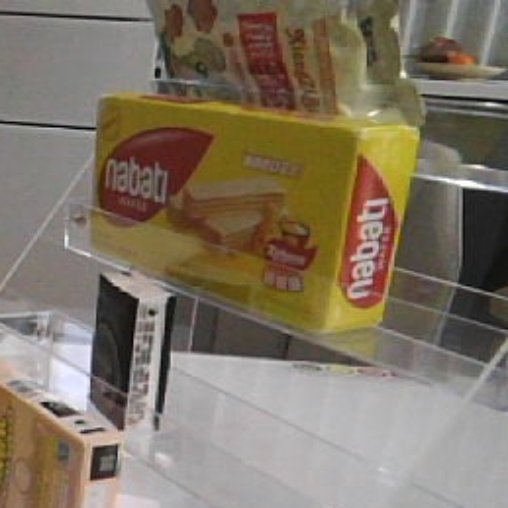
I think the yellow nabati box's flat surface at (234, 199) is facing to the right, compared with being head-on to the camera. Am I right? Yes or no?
no

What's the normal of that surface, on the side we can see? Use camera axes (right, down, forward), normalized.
[-0.73, 0.05, -0.68]

